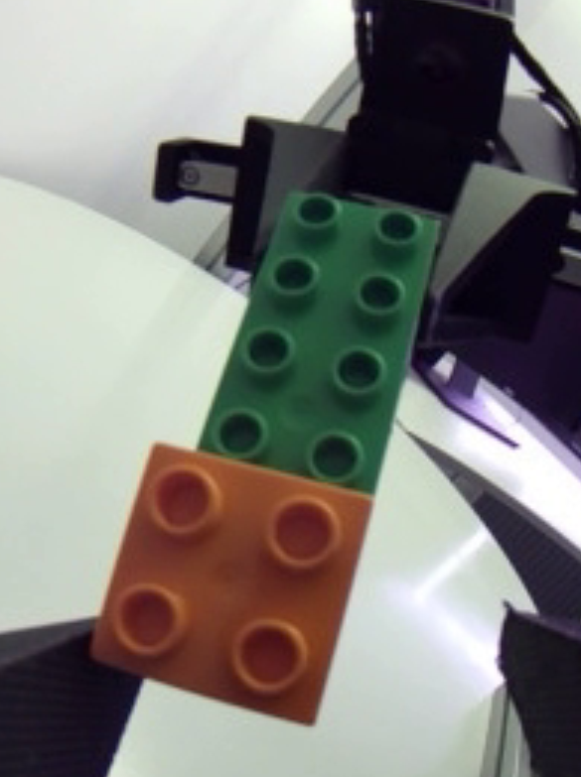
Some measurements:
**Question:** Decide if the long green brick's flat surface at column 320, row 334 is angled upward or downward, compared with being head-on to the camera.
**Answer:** up

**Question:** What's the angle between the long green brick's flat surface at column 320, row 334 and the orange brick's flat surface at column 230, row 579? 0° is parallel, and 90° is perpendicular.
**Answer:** 6 degrees

